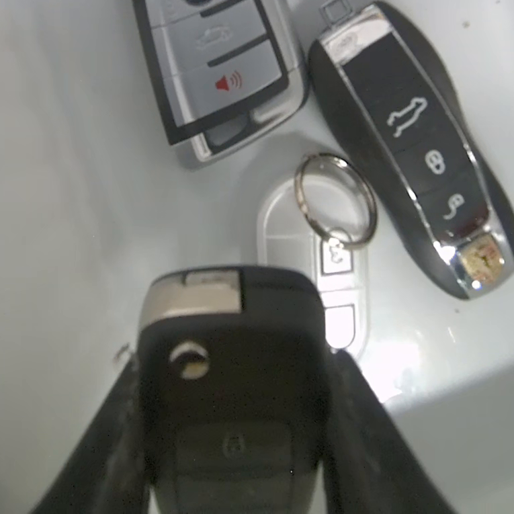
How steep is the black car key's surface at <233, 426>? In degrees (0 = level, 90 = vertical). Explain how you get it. Normal (right, down, forward): [0.10, 0.61, -0.79]
Up: [0.02, 0.36, -0.93]
Result: 17°
